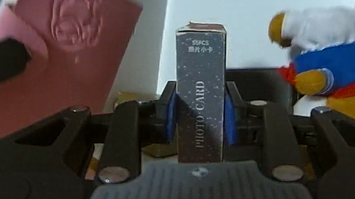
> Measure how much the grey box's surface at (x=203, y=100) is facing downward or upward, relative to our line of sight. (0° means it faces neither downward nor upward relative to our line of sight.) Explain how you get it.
Normal (right, down, forward): [-0.08, 0.29, -0.95]
Result: 17° down
